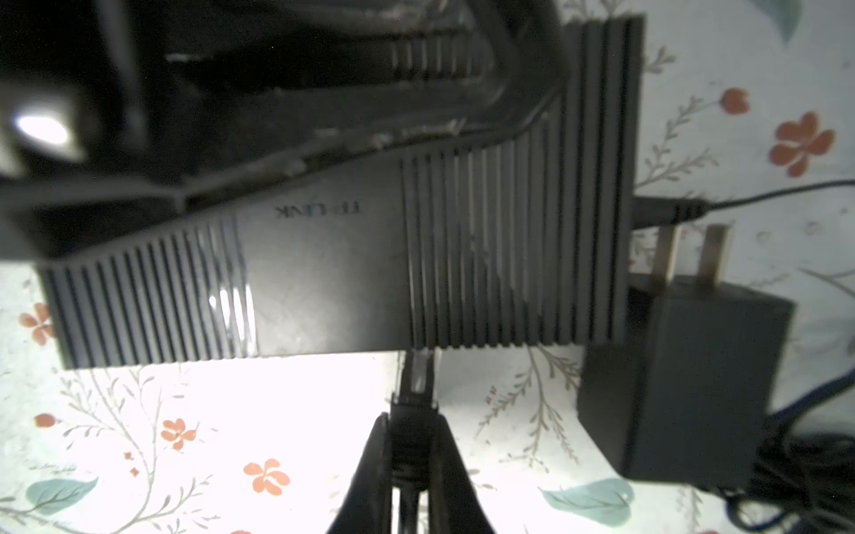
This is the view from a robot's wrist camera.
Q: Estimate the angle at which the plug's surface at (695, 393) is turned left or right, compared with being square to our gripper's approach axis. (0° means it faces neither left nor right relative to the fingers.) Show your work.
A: Normal (right, down, forward): x=0.01, y=0.22, z=-0.97
Fingers: x=-0.06, y=-0.47, z=0.88
Result: 3° left.
